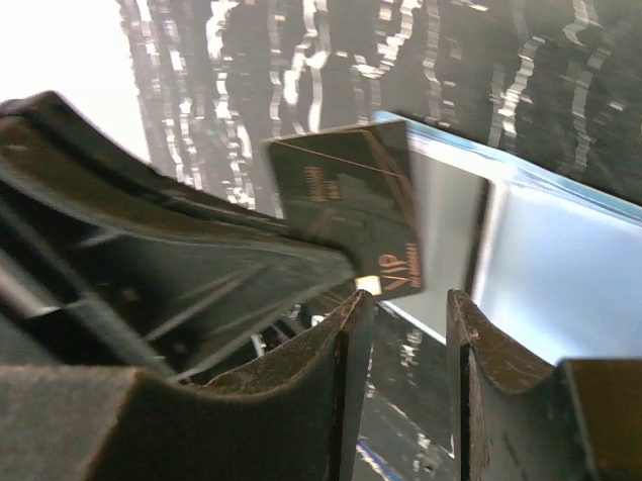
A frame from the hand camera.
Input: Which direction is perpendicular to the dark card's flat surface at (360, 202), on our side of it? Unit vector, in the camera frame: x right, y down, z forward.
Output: [0.05, 0.53, -0.85]
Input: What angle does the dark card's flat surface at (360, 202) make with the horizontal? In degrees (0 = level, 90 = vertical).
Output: 60 deg
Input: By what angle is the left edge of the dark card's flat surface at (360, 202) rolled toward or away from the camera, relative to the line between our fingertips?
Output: toward by 14 deg
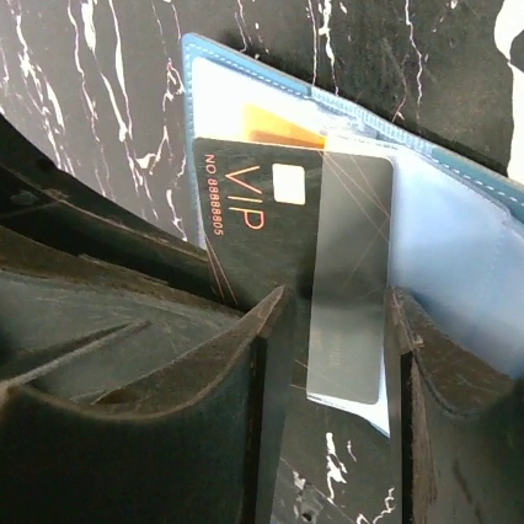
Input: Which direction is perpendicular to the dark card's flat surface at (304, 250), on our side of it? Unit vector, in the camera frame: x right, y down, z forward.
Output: [-0.43, 0.49, -0.76]
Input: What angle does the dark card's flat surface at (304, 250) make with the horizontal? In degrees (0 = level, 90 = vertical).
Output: 27 deg
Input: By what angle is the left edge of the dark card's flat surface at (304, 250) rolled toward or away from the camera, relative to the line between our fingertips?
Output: away by 17 deg
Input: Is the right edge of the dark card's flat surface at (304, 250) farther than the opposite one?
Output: no
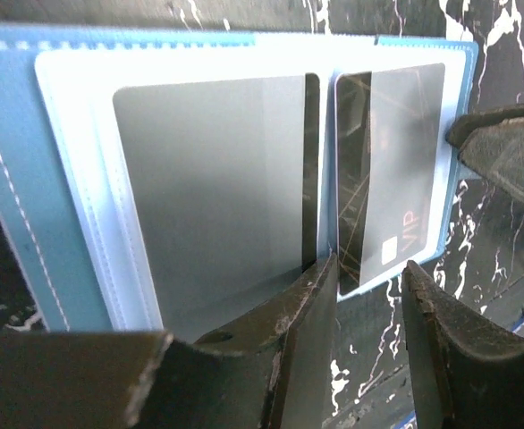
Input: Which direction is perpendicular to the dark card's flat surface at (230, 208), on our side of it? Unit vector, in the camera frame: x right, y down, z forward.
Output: [0.46, 0.41, -0.79]
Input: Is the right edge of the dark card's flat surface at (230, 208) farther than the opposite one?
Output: yes
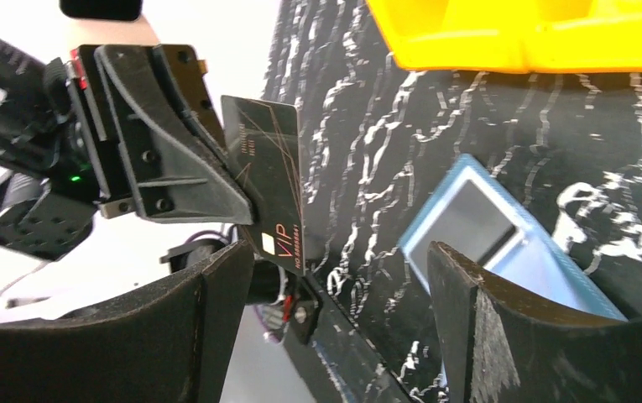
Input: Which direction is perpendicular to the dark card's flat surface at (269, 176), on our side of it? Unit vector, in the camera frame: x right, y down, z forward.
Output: [-0.66, 0.30, -0.69]
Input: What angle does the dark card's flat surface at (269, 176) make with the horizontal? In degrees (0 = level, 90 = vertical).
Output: 27 deg
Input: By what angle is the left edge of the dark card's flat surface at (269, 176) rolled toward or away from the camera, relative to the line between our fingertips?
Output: away by 37 deg
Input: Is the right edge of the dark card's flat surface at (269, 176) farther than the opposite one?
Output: no
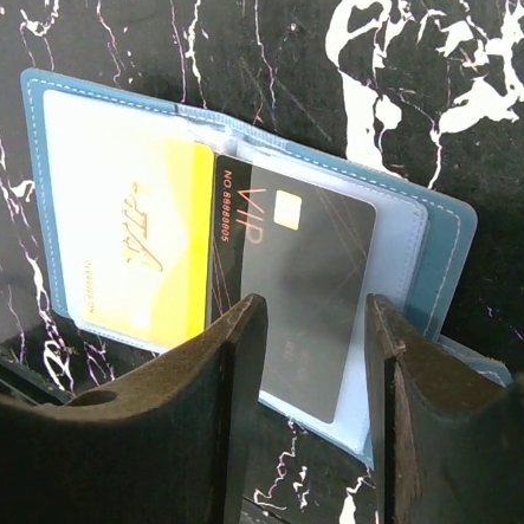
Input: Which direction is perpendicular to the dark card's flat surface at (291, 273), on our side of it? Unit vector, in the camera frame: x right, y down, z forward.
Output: [-0.56, 0.40, -0.73]
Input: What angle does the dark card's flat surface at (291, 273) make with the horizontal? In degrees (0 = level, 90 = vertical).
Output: 4 deg
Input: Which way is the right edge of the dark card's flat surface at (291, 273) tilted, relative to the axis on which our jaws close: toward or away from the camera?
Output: toward
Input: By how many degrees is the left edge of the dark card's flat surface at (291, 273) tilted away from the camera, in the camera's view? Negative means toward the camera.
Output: 35
